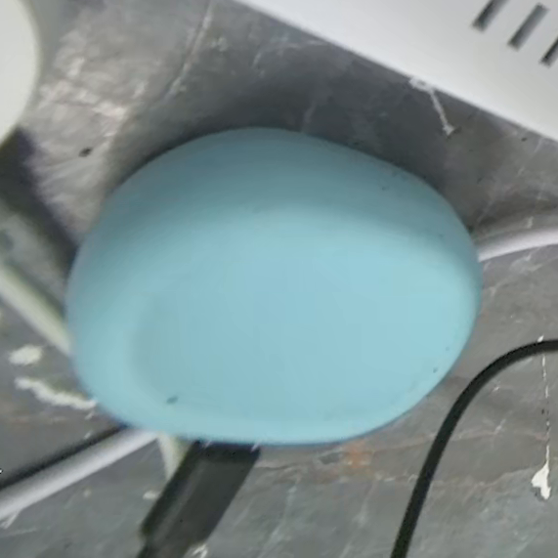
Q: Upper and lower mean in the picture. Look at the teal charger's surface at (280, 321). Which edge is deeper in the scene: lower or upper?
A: the lower edge
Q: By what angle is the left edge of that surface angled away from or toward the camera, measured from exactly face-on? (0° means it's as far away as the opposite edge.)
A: 3 deg toward the camera
